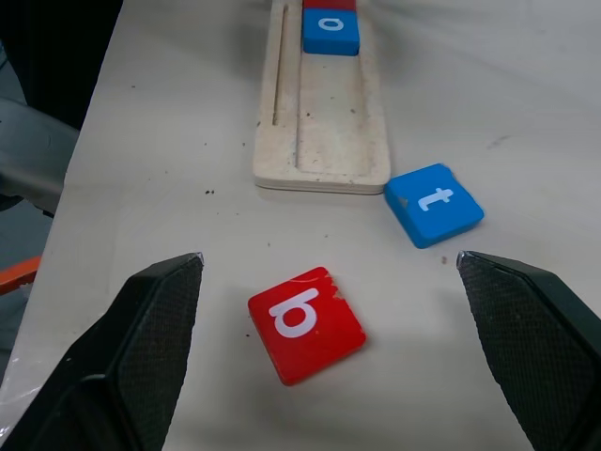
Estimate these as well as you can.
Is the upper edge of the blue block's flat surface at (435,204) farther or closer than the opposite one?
Farther

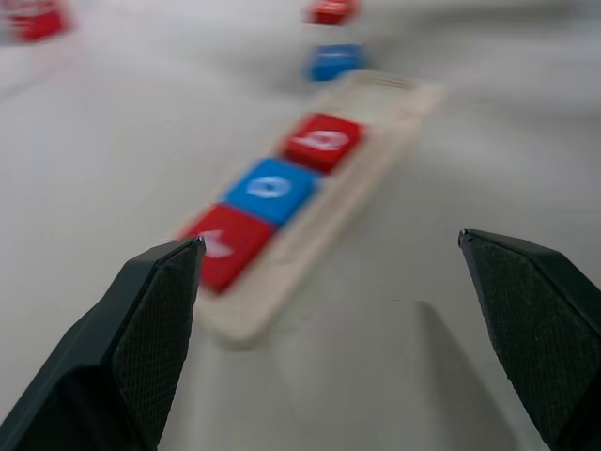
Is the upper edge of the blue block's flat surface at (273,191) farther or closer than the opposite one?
Farther

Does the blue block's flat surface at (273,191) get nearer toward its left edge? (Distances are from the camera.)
No

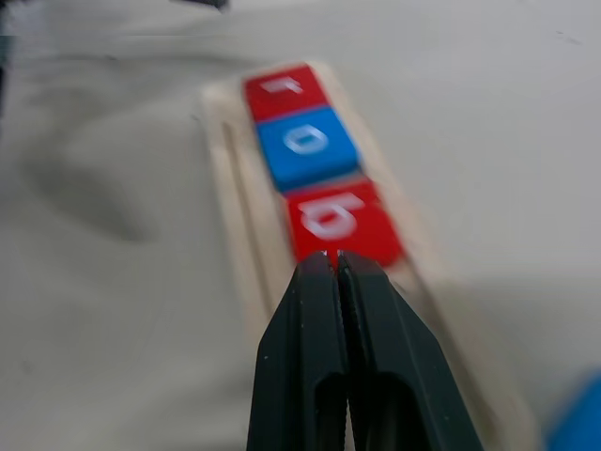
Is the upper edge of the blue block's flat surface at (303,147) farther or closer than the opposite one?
Farther

